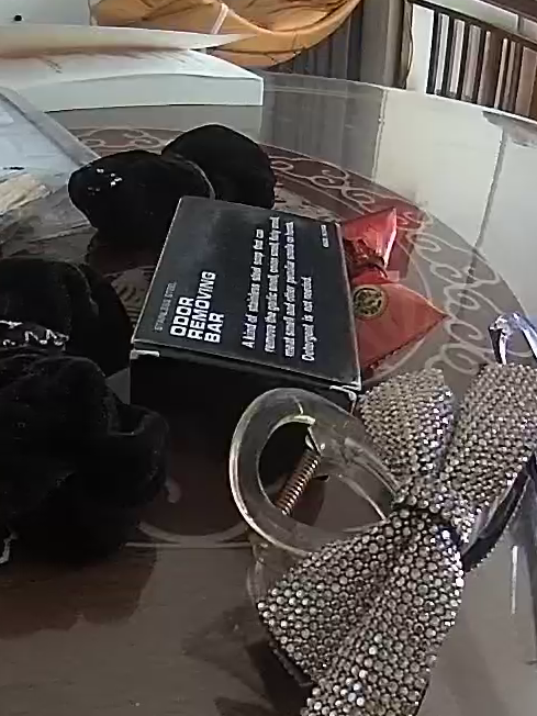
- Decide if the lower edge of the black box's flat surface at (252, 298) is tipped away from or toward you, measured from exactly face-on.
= toward me
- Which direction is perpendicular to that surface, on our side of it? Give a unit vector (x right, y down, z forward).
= (0.19, -0.81, -0.56)
